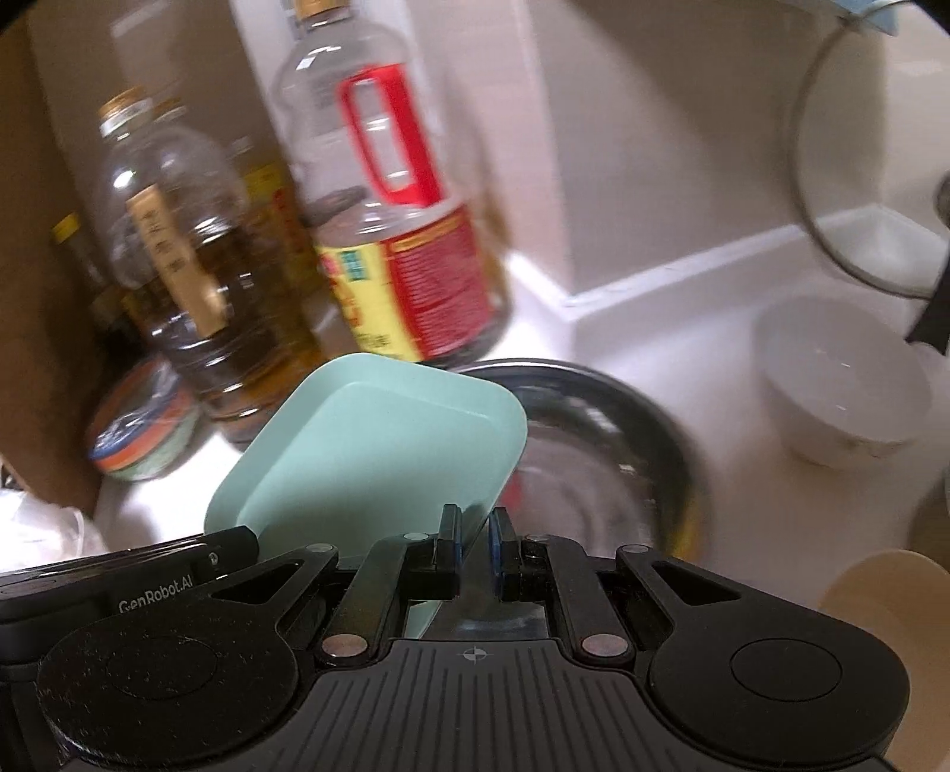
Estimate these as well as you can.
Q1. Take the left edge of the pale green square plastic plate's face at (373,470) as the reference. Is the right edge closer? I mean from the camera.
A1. yes

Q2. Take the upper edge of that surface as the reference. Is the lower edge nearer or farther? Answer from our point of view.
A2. nearer

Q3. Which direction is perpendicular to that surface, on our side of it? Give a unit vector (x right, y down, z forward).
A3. (-0.23, -0.61, -0.76)

